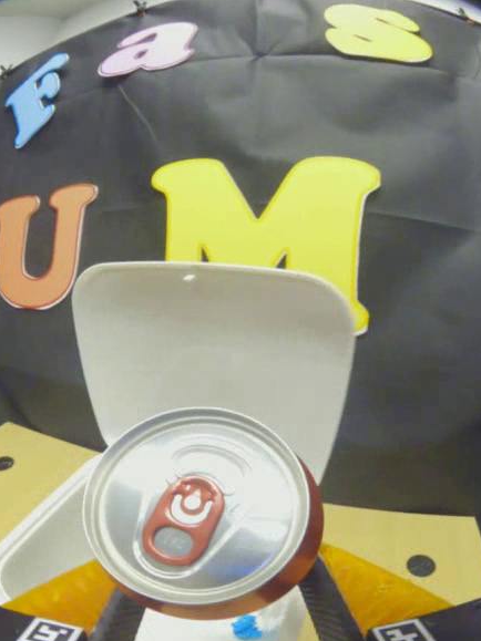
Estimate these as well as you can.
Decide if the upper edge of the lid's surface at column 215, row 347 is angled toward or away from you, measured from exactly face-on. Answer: Toward
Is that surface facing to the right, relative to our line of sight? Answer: Nope
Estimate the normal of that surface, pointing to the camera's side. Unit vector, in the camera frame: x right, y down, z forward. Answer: x=-0.26, y=0.29, z=-0.92
